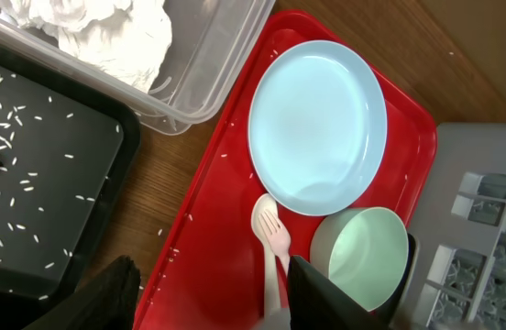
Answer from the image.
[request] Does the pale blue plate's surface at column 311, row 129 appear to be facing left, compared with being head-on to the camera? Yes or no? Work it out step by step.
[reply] Normal (right, down, forward): x=0.48, y=0.09, z=-0.88
Result: no
